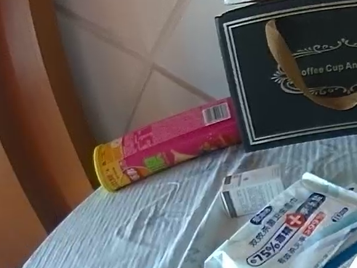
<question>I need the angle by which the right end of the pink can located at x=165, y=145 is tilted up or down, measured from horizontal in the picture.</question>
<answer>23° up</answer>
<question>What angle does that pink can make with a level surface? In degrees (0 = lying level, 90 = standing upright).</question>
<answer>1°</answer>
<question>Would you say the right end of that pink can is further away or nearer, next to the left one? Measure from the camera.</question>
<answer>nearer</answer>
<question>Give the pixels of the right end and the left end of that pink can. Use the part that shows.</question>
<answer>x=236, y=117 and x=97, y=177</answer>
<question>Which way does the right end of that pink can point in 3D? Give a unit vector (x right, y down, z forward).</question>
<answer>(0.93, -0.34, -0.13)</answer>
